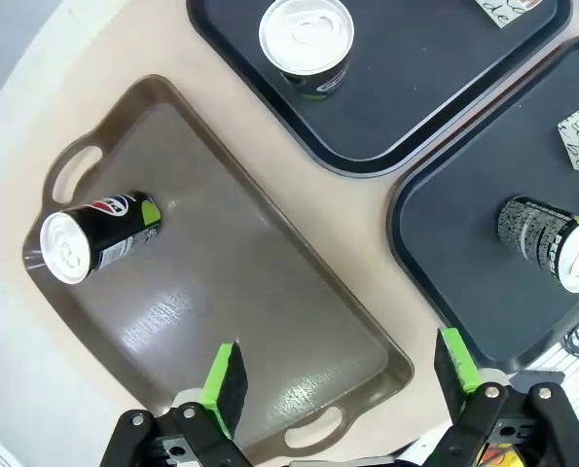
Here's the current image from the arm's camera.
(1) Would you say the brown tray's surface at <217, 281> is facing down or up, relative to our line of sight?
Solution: down
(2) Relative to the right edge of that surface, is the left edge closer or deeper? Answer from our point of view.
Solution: deeper
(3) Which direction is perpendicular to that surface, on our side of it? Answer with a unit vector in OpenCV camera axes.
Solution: (-0.11, 0.25, -0.96)
